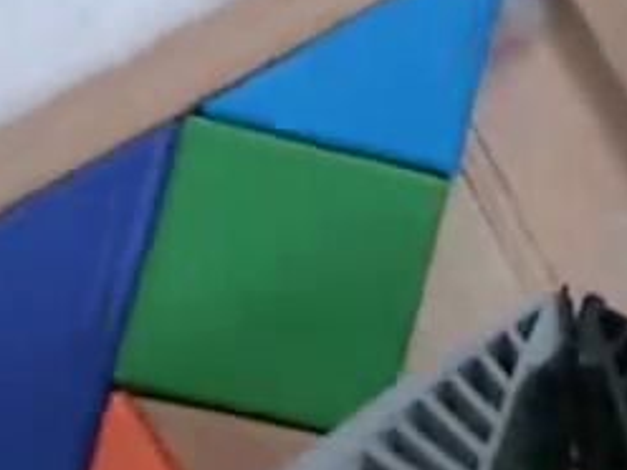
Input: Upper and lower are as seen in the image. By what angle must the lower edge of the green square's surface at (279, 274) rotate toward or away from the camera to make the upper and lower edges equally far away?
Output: Turn it 5° toward the camera
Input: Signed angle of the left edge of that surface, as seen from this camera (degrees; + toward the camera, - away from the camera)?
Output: -7
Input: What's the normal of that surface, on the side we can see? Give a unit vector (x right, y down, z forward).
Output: x=-0.10, y=0.06, z=-0.99
